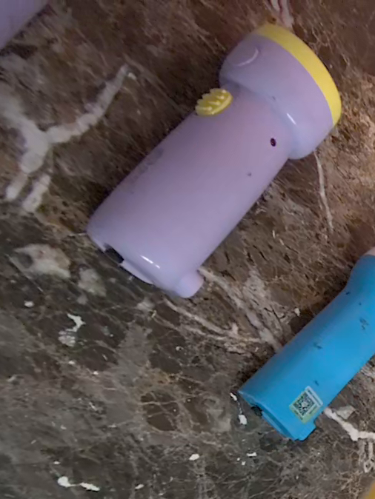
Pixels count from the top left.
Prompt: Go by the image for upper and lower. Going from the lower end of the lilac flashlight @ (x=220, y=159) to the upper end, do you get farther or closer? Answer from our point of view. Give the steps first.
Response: Ends: upper (x=313, y=52); lower (x=124, y=269)
Axis, lower to upper (right, down, forward): (0.60, -0.77, 0.20)
Result: Farther

